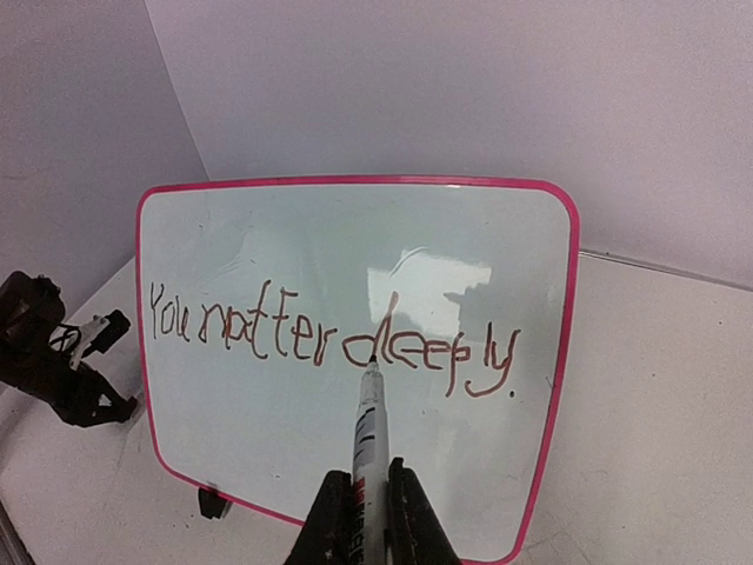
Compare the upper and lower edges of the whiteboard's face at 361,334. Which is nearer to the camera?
the upper edge
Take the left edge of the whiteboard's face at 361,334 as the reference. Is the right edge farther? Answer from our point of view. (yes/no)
no
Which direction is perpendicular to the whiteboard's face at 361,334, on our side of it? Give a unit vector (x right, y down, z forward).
(-0.30, 0.13, -0.95)
